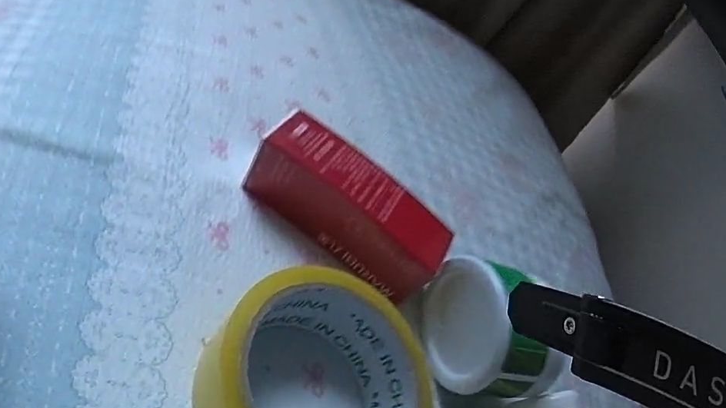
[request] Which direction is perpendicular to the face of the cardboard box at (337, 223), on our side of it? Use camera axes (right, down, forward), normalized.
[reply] [-0.20, 0.37, -0.91]
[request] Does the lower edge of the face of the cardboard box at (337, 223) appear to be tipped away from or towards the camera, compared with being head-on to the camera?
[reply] Away
